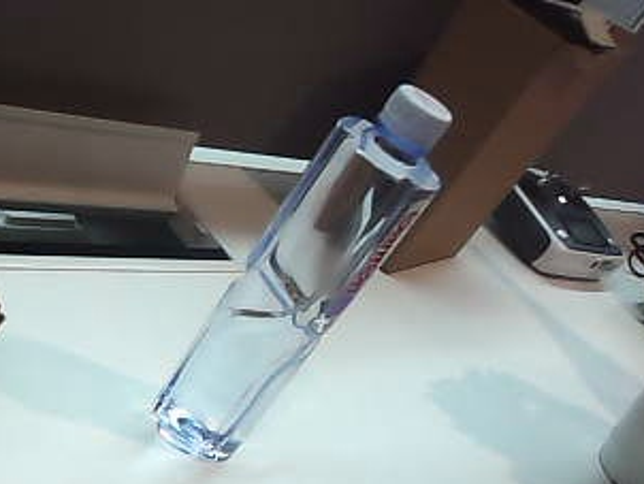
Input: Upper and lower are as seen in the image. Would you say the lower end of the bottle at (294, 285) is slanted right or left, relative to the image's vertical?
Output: left
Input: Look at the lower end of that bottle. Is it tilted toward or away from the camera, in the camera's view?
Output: away
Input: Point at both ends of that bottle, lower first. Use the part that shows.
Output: (177, 450) and (429, 95)
